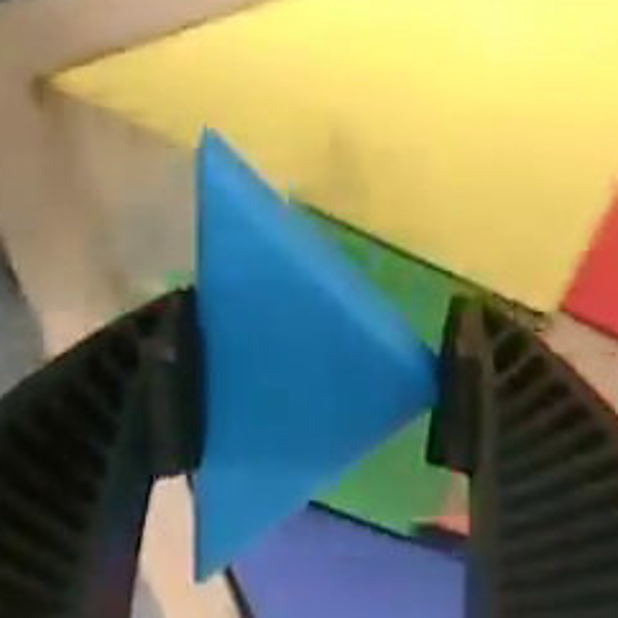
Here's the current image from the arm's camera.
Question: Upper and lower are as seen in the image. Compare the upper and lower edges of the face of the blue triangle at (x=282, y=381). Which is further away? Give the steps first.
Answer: Normal (right, down, forward): [-0.17, 0.35, -0.92]
Result: lower

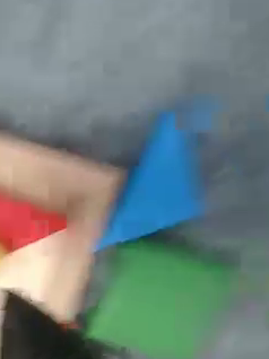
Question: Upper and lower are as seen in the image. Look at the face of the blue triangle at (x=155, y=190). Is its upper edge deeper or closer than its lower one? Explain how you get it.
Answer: Normal (right, down, forward): [0.19, 0.17, -0.97]
Result: closer

